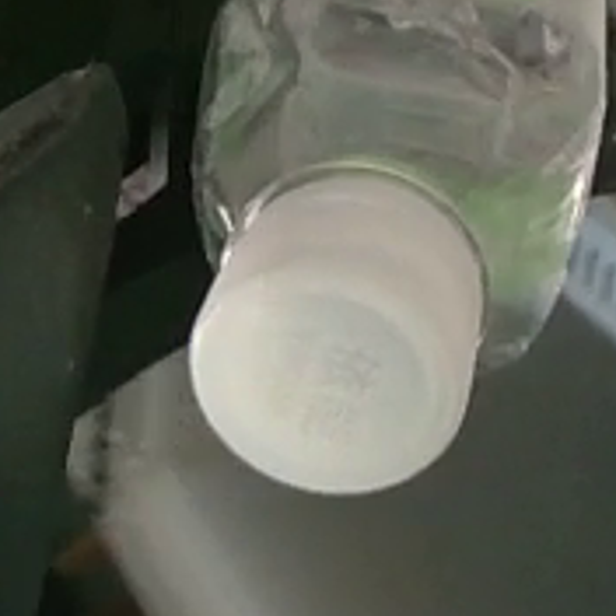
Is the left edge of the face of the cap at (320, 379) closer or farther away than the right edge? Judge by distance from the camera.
Farther away.

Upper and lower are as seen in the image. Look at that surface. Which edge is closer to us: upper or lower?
Upper.

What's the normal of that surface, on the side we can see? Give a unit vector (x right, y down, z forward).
x=-0.24, y=0.46, z=-0.86

